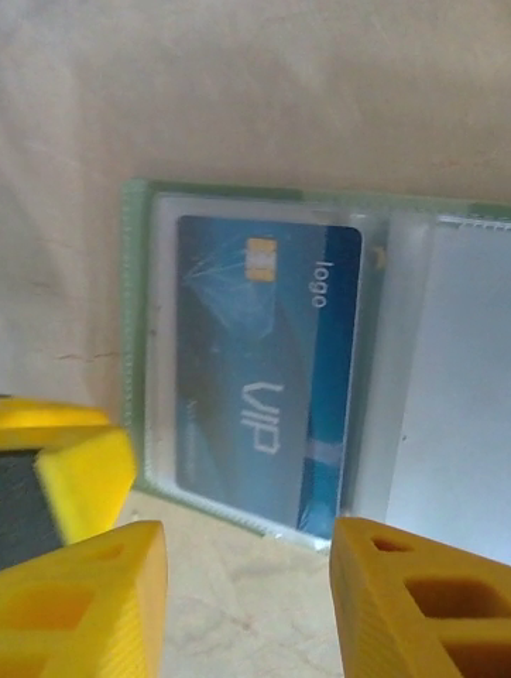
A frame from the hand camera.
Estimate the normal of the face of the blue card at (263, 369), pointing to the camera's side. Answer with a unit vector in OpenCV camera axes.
(-0.48, 0.21, -0.85)

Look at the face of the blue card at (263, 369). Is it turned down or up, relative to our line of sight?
Down.

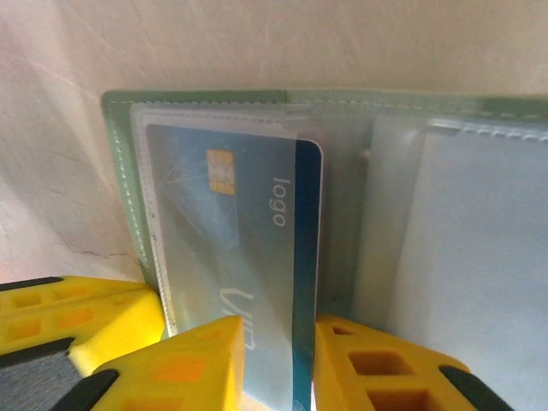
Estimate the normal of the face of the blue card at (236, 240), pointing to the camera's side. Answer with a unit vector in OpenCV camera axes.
(-0.45, 0.30, -0.84)

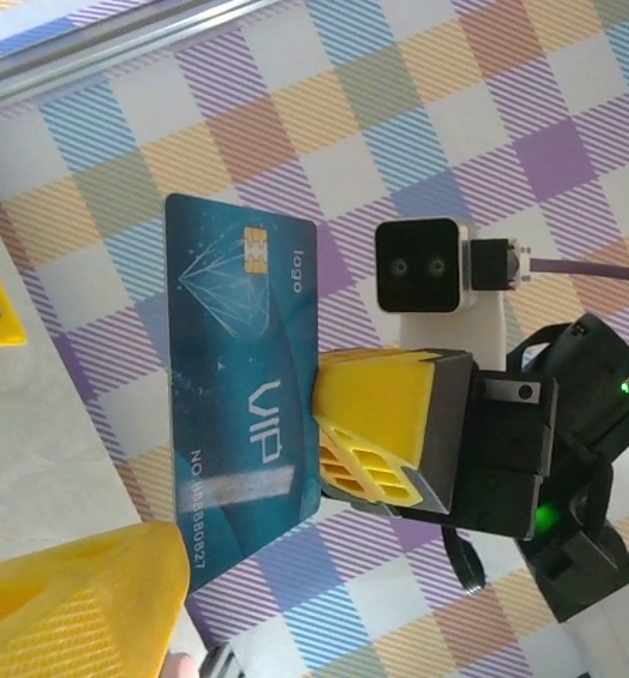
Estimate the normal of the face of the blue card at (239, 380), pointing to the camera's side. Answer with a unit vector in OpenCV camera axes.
(0.76, 0.07, -0.64)

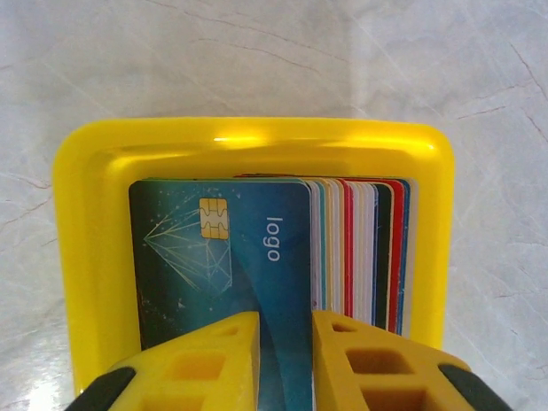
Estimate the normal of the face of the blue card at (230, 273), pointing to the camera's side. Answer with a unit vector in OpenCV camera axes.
(-0.26, 0.17, -0.95)

